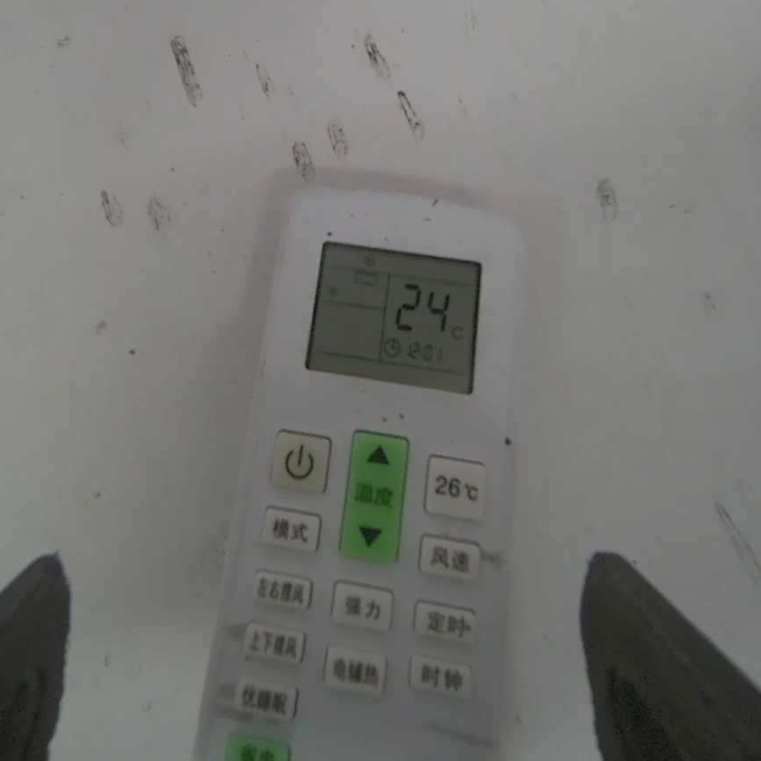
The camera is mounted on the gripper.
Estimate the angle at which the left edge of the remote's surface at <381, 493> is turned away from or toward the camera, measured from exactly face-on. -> 2 degrees toward.
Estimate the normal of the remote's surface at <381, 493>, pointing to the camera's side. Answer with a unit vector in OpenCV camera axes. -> x=0.04, y=-0.12, z=-0.99
